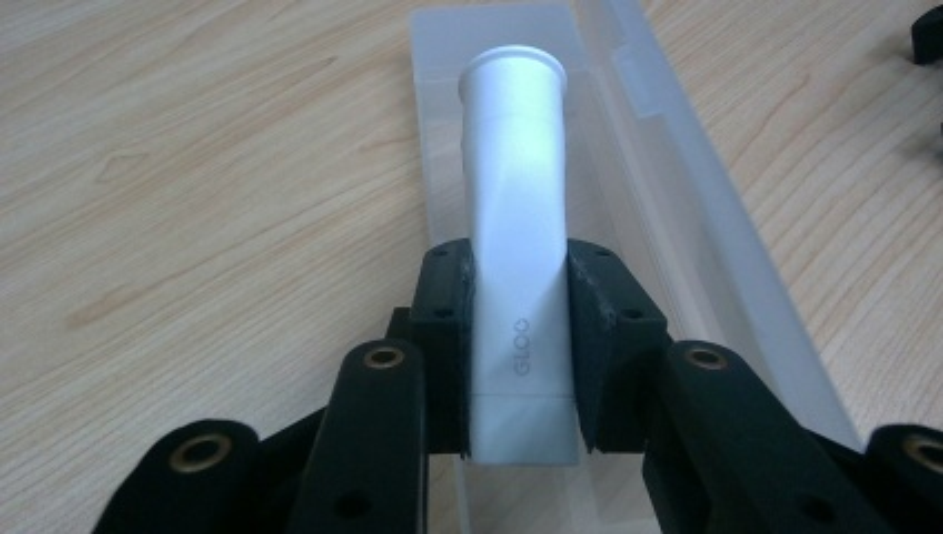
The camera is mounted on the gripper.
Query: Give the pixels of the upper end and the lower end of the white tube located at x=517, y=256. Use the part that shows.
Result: x=511, y=45 and x=522, y=464
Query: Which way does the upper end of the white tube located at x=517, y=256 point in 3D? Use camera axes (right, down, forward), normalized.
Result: (0.01, -0.95, 0.31)
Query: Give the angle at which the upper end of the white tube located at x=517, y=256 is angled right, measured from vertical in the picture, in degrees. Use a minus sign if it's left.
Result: -1
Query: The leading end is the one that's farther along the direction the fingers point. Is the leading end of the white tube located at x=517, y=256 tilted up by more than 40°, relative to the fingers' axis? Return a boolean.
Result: true
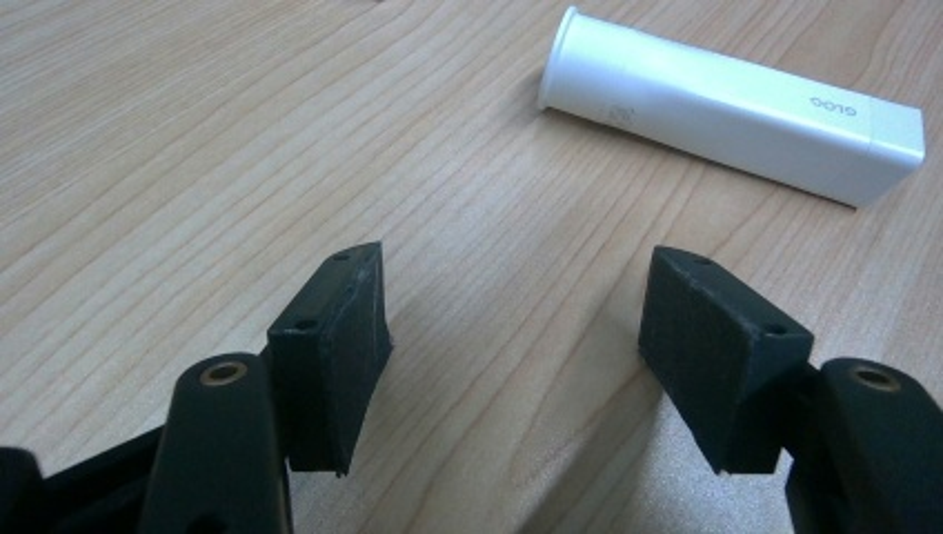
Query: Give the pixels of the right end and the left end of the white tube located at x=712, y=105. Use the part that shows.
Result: x=916, y=169 and x=550, y=54
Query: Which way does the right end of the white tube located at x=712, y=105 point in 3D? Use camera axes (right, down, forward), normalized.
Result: (0.93, 0.36, -0.13)
